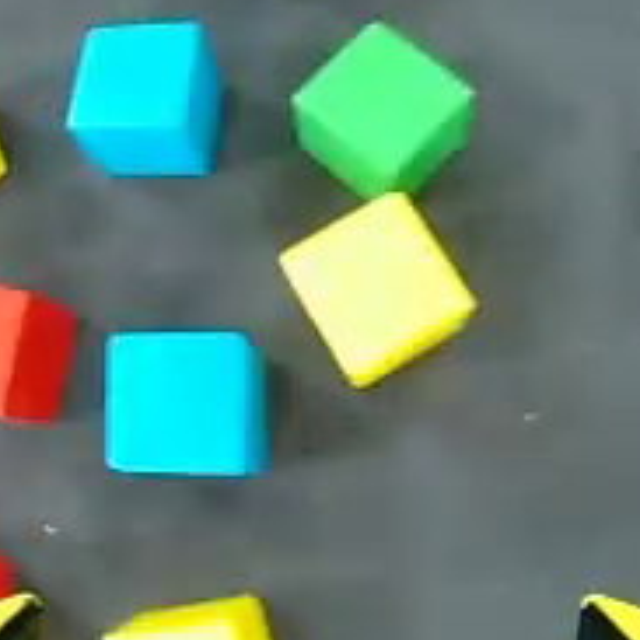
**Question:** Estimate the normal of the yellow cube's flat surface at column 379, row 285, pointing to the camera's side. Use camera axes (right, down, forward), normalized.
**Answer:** x=-0.09, y=-0.19, z=-0.98

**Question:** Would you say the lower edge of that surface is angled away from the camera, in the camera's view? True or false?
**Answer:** false

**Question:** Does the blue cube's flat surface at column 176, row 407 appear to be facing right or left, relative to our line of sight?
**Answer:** left

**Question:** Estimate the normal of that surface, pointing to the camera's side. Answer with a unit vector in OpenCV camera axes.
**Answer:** x=-0.09, y=-0.20, z=-0.98

